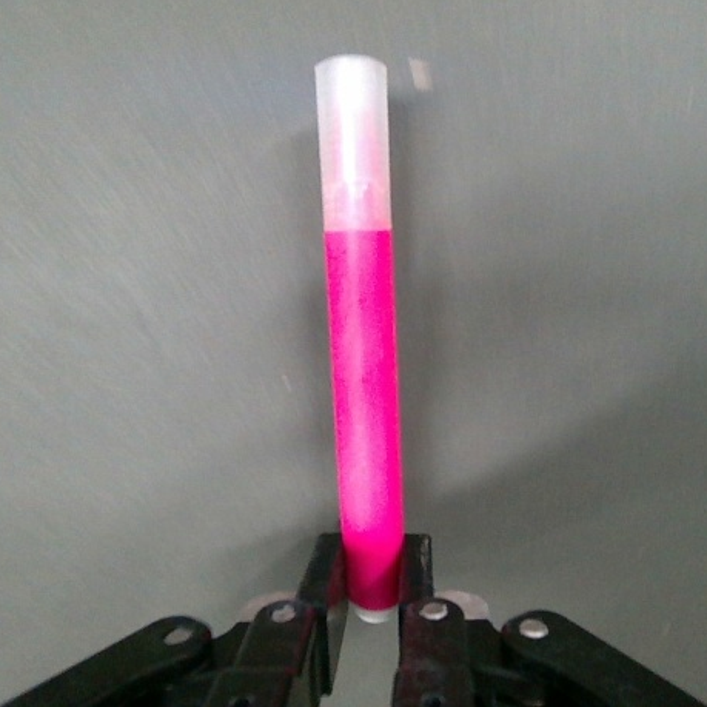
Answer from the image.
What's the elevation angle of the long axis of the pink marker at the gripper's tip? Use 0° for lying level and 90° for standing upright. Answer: 4 degrees
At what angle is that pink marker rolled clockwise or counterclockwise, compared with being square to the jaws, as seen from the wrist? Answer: counterclockwise by 1 degree
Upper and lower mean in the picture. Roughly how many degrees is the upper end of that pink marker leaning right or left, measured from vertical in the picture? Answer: left by 3 degrees
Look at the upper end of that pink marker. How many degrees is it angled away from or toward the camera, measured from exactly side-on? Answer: toward the camera by 5 degrees
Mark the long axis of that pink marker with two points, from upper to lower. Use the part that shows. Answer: (350, 56) and (376, 618)
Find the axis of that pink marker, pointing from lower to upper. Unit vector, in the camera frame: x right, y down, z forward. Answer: (-0.05, -0.99, -0.09)
